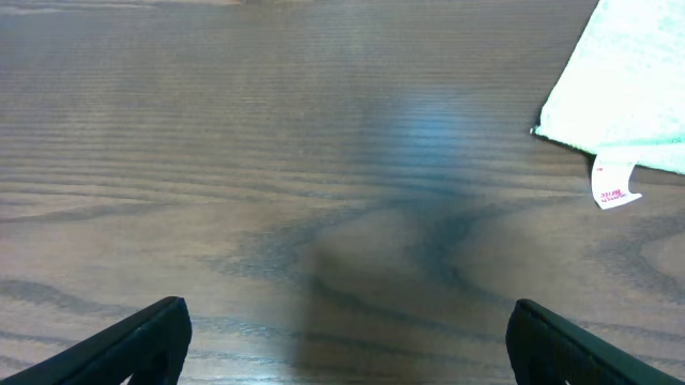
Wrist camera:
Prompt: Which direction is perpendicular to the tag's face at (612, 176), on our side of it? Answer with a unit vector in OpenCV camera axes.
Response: [-0.06, -0.36, -0.93]

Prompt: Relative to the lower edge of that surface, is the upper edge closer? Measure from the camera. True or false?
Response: false

